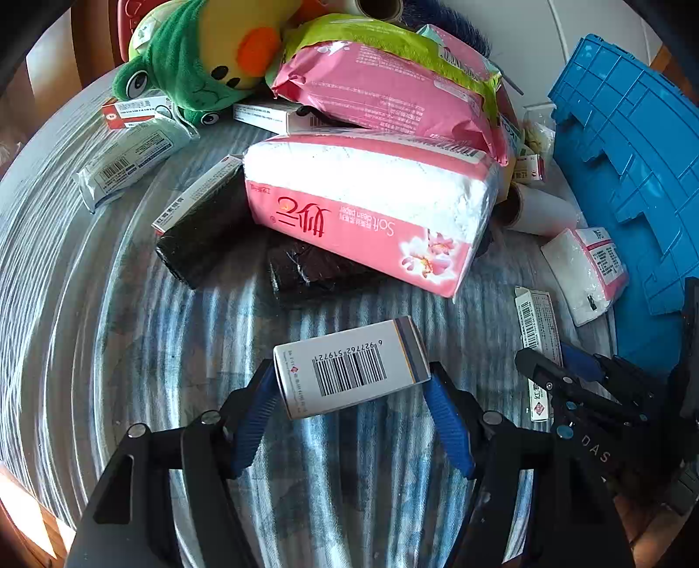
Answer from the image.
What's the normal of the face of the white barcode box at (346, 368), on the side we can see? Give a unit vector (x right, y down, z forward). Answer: (0.17, -0.41, -0.90)
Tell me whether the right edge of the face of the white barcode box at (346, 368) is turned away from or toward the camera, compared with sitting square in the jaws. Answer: Away
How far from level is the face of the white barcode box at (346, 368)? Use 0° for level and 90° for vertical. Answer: 3°
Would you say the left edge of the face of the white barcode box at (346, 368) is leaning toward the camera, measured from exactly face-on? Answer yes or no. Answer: Yes
